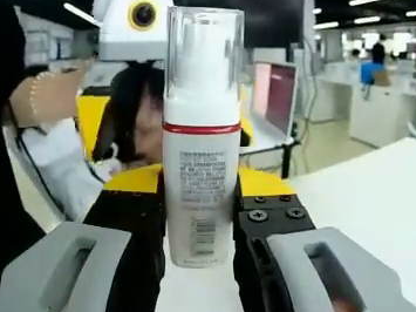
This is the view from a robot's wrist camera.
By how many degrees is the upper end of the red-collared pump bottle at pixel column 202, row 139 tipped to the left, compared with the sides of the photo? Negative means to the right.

-1

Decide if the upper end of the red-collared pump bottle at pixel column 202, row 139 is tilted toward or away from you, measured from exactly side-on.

toward

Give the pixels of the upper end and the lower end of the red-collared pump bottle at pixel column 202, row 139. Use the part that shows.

column 204, row 8 and column 200, row 267

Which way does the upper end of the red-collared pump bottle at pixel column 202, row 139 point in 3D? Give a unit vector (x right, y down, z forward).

(0.02, -0.91, -0.42)

